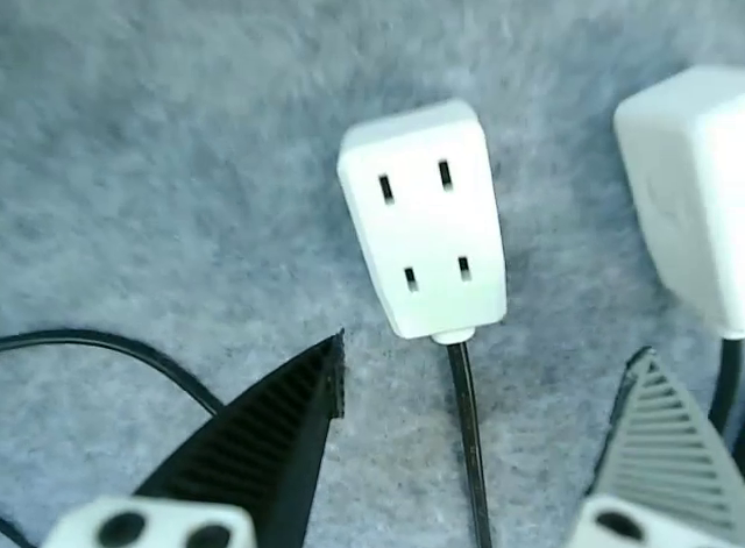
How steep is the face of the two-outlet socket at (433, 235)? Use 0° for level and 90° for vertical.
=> 3°
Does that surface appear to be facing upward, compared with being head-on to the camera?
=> no
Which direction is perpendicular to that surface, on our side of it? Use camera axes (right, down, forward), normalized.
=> x=-0.03, y=0.52, z=-0.85
